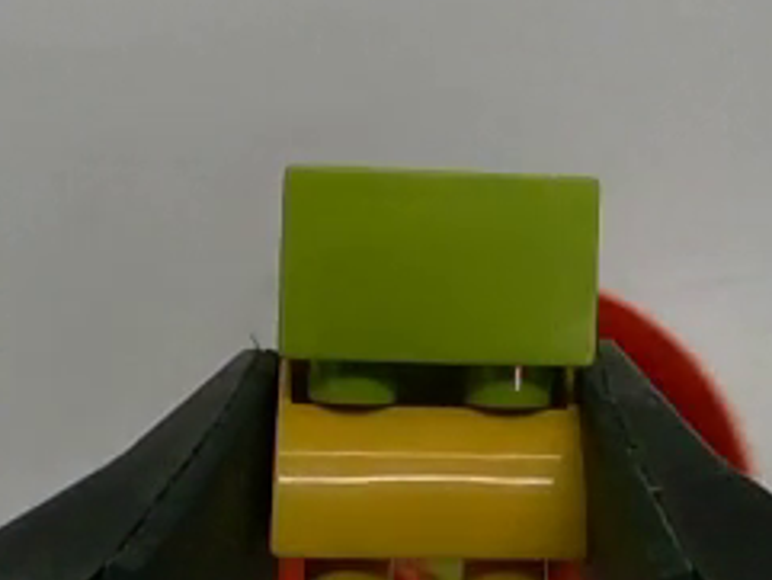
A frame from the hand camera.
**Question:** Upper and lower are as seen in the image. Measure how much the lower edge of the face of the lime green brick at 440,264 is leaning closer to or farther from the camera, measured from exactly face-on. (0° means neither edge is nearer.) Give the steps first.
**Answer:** Normal (right, down, forward): [-0.04, -0.11, -0.99]
Result: 7° closer.

